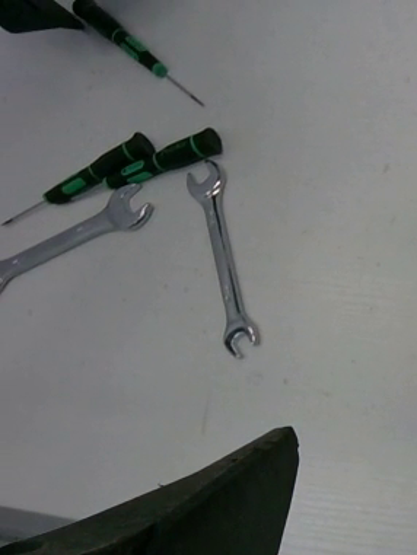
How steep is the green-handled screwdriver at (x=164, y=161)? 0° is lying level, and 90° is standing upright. 4 degrees
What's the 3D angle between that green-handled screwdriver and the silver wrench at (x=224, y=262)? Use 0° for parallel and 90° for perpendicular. 85 degrees
